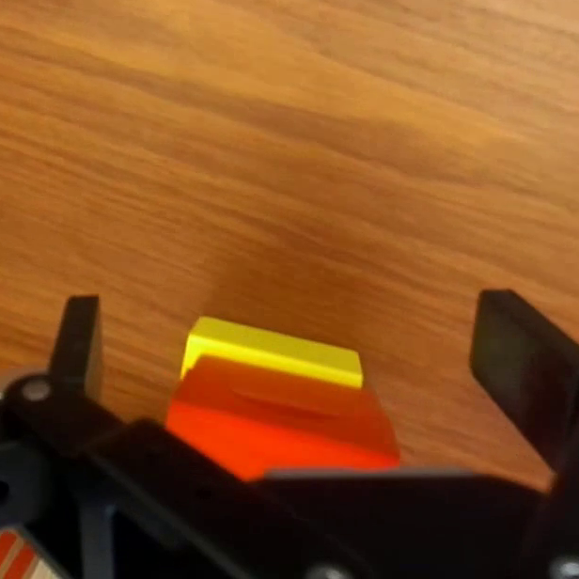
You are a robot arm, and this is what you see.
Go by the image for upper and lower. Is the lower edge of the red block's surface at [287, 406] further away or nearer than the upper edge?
nearer
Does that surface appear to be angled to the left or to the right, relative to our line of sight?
to the right
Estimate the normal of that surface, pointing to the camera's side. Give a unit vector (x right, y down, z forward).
(0.18, -0.97, -0.14)
